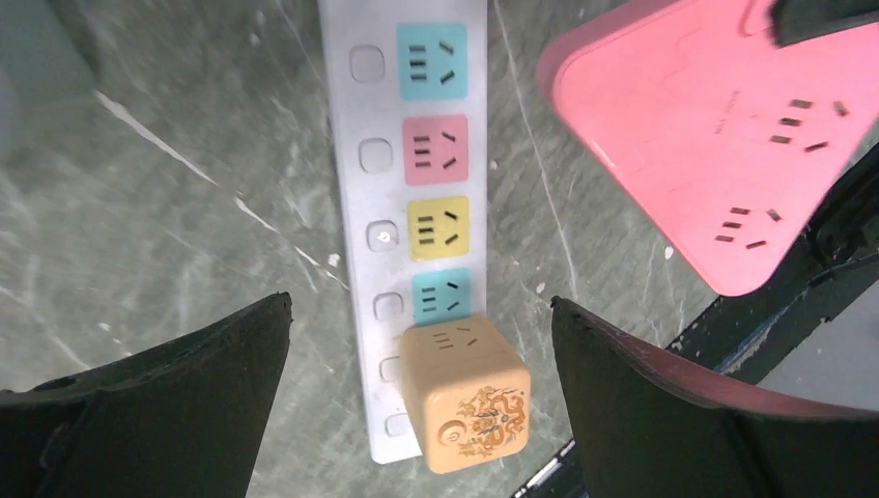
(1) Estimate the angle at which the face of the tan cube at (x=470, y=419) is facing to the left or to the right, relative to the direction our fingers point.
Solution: right by 22 degrees
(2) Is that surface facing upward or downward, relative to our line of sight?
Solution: down
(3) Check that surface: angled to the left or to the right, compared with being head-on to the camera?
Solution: right
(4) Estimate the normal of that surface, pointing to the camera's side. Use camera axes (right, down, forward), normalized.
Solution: x=0.32, y=0.28, z=-0.90
